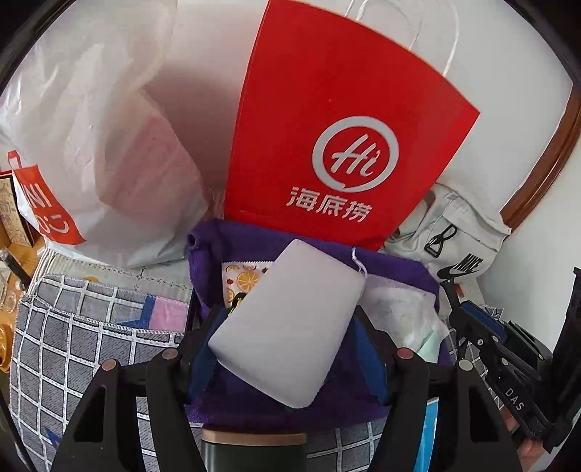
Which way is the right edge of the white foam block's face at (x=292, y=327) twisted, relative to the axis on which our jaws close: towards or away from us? away
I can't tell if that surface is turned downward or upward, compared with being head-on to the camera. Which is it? up
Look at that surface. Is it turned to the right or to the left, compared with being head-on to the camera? right
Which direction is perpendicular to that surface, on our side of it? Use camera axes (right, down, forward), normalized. (0.20, -0.68, -0.70)
